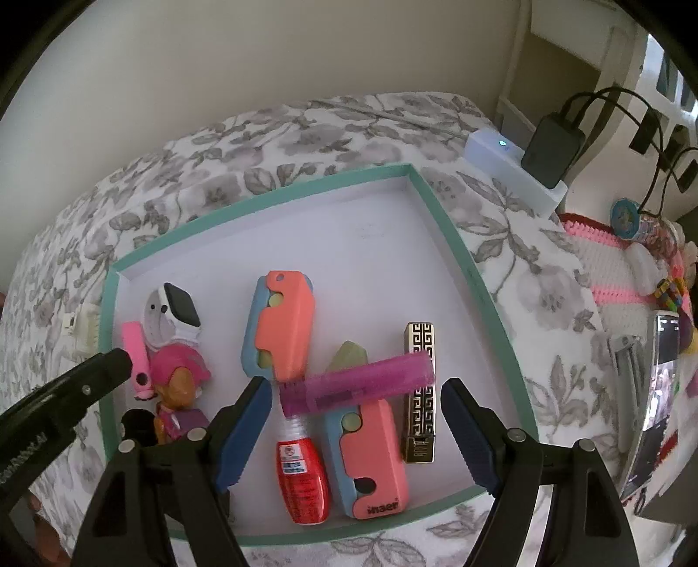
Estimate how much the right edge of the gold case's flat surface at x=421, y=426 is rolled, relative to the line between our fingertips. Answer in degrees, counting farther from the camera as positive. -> 3
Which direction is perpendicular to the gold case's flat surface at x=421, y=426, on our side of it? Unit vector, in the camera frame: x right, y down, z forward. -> (0.05, -0.41, -0.91)
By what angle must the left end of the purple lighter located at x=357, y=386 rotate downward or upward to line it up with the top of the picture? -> turn it upward by 13°
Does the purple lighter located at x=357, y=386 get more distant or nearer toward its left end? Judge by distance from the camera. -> more distant
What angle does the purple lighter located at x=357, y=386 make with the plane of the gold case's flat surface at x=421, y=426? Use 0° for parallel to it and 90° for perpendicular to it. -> 13°
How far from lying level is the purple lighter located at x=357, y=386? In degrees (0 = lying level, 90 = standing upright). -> 8°
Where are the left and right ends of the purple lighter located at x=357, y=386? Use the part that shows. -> x=281, y=401 and x=432, y=366
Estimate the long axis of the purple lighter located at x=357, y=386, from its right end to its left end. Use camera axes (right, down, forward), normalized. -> (-0.96, 0.27, 0.07)
